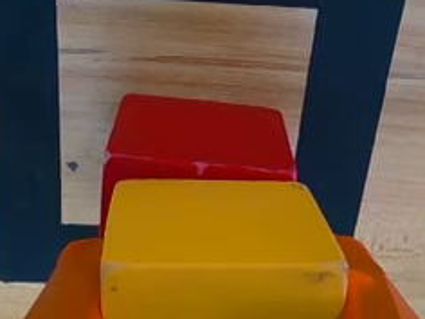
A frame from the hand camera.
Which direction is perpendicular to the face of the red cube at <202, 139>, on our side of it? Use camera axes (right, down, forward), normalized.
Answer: x=0.12, y=-0.91, z=-0.39
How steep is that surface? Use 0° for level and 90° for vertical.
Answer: 89 degrees
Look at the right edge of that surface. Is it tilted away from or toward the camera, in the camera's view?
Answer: Away from the camera
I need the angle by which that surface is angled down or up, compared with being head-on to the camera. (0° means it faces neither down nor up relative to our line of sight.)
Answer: 68 degrees up
